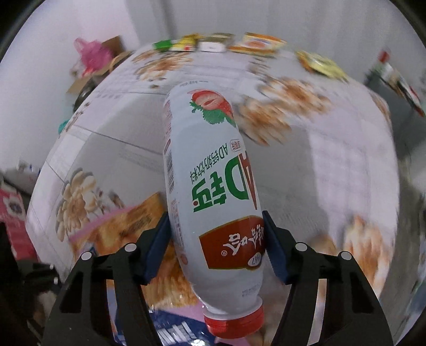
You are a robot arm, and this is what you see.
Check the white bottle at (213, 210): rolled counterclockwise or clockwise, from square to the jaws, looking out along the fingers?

CCW

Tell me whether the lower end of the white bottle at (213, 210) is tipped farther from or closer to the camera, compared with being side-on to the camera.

closer

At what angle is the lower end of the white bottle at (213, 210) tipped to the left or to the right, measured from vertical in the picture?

right by 9 deg

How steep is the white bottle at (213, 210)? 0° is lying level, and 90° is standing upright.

9 deg

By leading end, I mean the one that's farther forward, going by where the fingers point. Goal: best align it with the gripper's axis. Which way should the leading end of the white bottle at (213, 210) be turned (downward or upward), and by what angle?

turn it down by 57 deg

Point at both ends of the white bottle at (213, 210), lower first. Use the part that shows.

(235, 338) and (195, 80)

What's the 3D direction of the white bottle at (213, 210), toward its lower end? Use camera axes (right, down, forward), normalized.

x=0.14, y=0.94, z=-0.32

